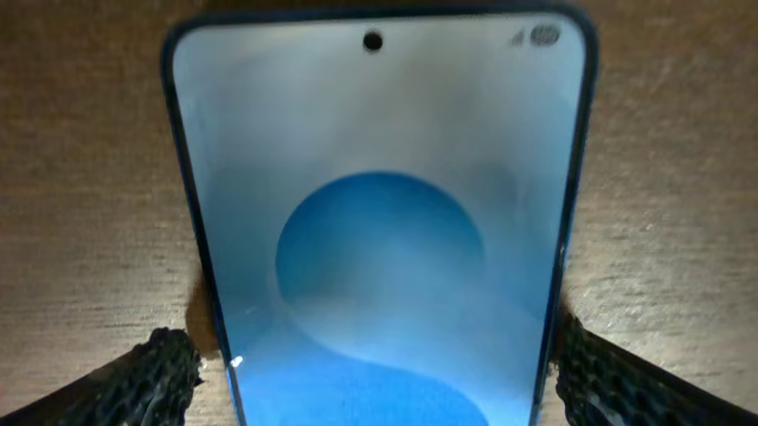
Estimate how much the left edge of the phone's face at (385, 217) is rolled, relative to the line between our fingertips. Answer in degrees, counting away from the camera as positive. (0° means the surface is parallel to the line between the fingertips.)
-1

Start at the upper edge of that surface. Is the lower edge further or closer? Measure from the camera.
Further

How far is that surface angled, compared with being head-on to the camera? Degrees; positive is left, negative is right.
-1

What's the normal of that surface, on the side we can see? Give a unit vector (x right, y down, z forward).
[0.01, 0.36, -0.93]

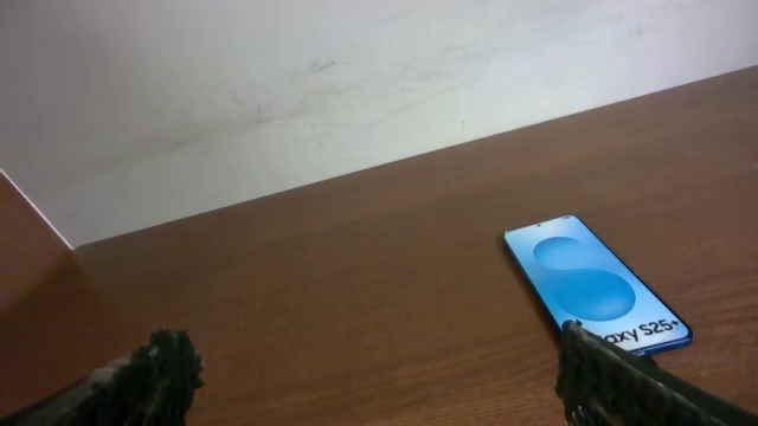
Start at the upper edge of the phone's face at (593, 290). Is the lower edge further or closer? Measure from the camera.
Closer

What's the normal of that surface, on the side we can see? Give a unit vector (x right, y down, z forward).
[-0.29, -0.82, -0.49]

